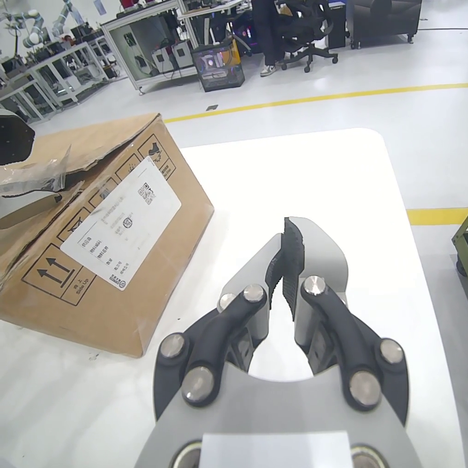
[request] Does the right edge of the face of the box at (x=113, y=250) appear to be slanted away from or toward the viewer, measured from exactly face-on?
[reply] away
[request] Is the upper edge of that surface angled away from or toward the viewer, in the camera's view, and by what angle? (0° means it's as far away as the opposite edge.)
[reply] 7 degrees toward
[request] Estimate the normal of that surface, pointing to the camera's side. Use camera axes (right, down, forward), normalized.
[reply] (0.87, 0.06, -0.49)
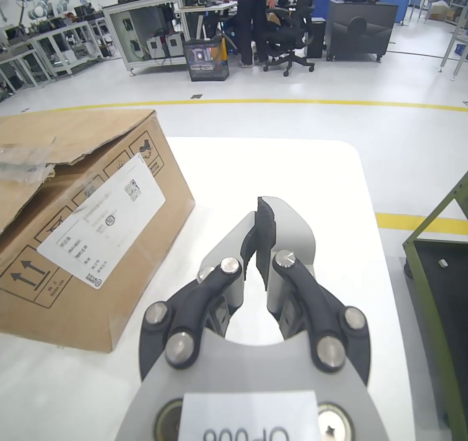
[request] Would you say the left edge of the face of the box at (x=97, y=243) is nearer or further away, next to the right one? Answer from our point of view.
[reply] nearer
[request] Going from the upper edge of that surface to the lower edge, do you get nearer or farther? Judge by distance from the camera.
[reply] farther
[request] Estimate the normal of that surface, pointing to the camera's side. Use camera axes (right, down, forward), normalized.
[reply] (0.92, 0.17, -0.34)
